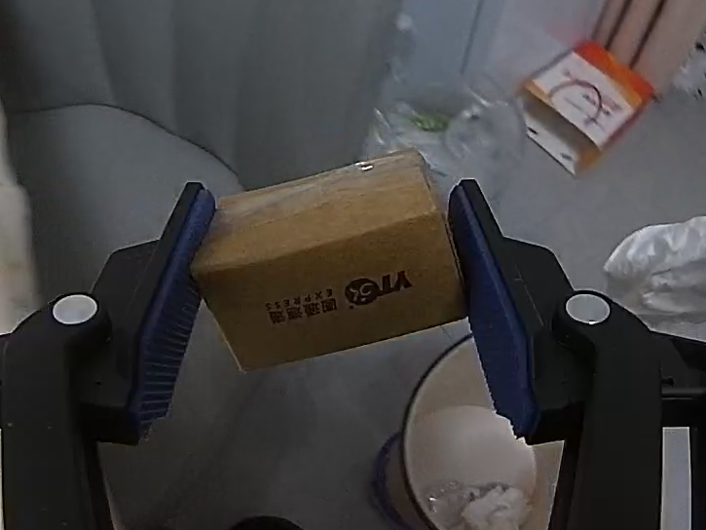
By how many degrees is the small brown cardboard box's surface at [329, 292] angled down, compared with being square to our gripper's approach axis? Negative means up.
-2
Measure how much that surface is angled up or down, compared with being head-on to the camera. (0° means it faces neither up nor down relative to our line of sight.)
37° down
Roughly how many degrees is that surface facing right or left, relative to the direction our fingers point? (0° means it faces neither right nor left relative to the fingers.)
1° left
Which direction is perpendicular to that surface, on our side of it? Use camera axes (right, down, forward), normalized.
(0.04, 0.56, -0.83)
